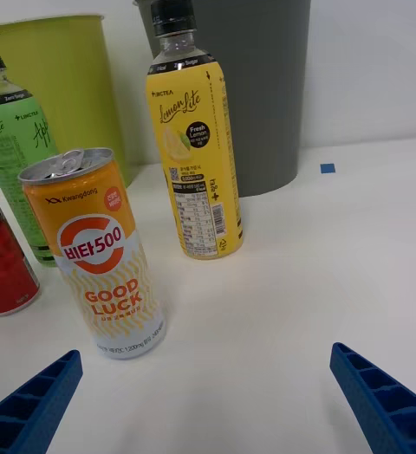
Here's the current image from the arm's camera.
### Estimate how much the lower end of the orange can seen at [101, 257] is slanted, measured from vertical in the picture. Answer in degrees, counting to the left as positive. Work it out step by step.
Ends: lower [138, 354]; upper [62, 153]
Result: -21

